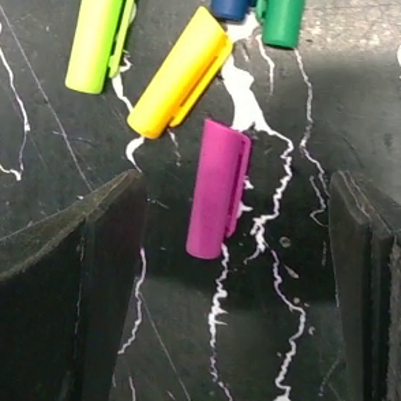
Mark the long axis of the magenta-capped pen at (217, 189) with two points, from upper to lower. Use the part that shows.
(230, 122) and (205, 259)
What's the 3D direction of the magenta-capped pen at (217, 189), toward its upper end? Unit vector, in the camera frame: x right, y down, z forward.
[0.17, -0.95, -0.26]
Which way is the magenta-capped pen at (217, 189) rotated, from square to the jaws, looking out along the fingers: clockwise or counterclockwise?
CW
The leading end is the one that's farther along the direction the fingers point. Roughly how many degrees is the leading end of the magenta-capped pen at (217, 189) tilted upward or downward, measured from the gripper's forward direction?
up by 45°
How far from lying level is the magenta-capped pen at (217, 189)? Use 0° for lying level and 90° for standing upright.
0°
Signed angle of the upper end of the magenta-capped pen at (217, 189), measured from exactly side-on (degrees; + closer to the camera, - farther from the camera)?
14
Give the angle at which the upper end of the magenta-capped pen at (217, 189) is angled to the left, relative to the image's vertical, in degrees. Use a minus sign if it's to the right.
-10
